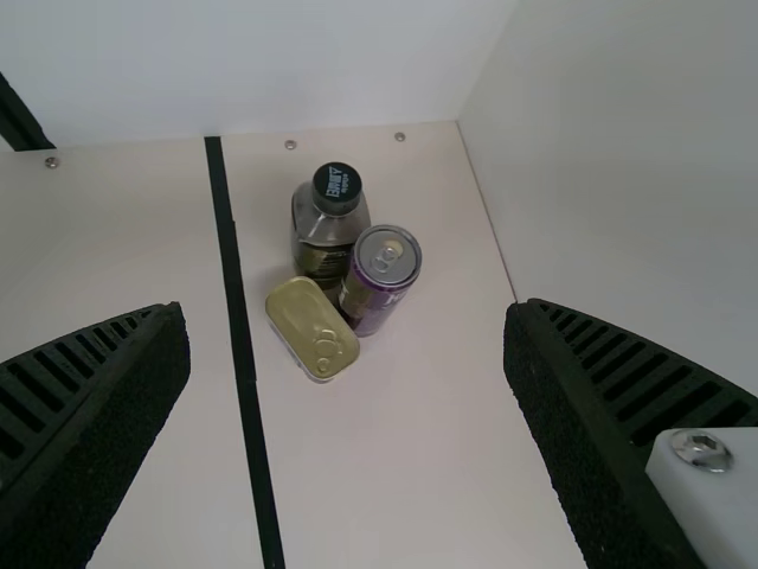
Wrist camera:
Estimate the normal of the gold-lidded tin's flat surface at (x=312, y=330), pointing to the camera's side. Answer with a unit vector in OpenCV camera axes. [0.17, -0.32, -0.93]
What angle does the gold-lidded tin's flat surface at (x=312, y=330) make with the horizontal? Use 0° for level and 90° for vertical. 3 deg
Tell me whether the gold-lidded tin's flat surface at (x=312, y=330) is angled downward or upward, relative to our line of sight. up
